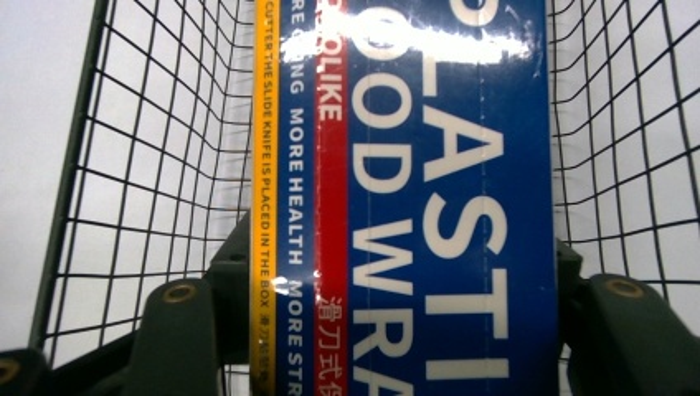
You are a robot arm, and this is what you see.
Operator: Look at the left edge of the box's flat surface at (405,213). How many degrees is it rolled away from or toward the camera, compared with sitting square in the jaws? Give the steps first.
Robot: Normal (right, down, forward): (0.05, -0.01, -1.00)
Line between the fingertips: (1.00, 0.01, 0.01)
Result: 3° toward.
